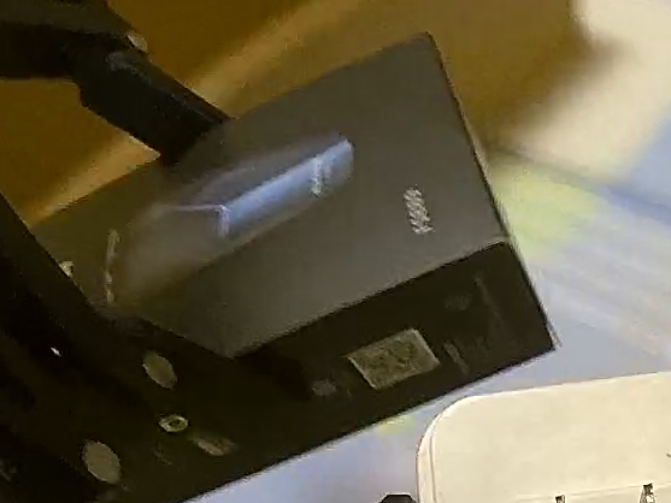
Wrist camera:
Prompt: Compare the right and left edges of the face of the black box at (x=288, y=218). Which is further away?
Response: left

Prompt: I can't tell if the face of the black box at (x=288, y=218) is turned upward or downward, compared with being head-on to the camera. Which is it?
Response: up

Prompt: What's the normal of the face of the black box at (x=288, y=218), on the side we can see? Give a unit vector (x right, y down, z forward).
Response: [-0.39, -0.63, -0.67]

